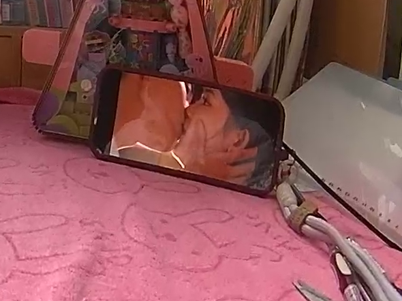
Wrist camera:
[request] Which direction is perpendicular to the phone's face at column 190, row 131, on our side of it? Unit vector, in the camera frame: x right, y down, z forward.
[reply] [0.02, -0.10, -0.99]
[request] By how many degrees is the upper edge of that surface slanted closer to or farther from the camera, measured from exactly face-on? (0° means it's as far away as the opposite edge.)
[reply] farther by 8 deg
